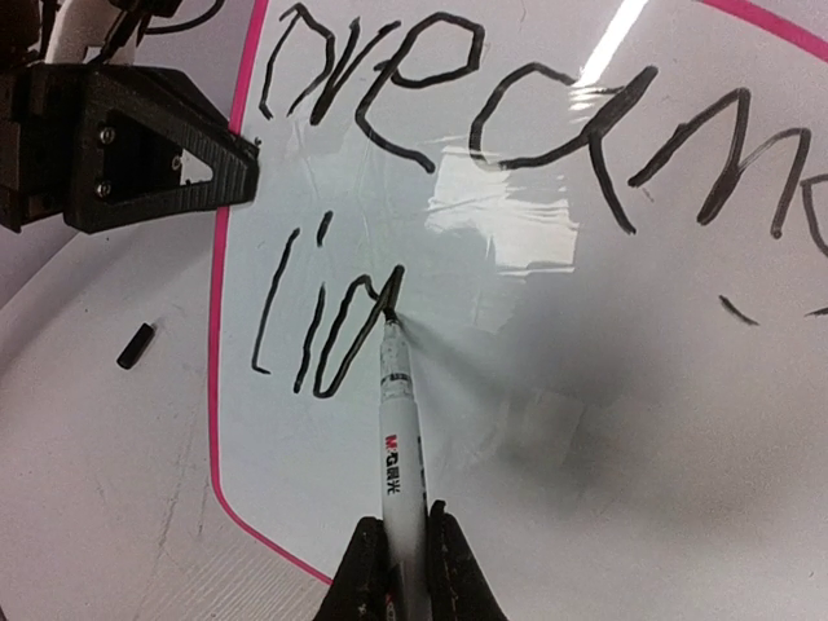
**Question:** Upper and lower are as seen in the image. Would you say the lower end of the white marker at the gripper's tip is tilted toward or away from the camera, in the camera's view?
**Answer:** toward

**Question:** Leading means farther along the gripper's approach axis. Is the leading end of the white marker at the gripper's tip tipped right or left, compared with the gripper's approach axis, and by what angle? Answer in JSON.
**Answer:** {"direction": "left", "degrees": 4}

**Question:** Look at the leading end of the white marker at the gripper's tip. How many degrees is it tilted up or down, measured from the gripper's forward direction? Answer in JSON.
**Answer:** {"direction": "up", "degrees": 14}

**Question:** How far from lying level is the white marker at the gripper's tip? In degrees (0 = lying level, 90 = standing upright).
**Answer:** 16 degrees

